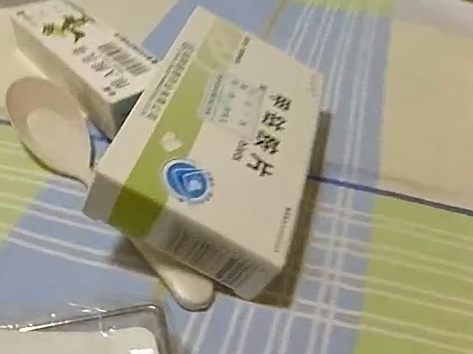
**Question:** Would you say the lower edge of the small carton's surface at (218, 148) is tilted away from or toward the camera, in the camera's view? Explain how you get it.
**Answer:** Normal (right, down, forward): x=0.42, y=-0.58, z=-0.70
Result: toward the camera

